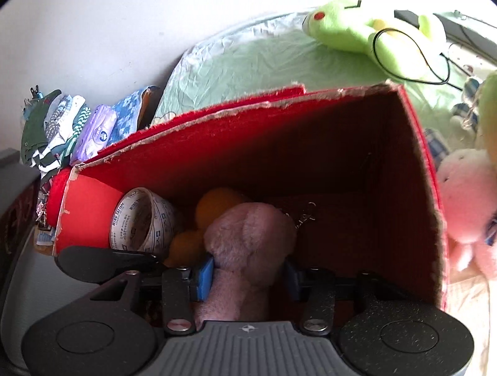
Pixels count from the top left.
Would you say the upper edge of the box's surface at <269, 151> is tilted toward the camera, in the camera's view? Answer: yep
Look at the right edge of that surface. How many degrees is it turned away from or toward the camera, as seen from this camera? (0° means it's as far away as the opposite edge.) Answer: 5° toward the camera
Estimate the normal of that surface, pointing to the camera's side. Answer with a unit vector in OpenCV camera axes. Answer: [-0.08, 0.91, -0.41]
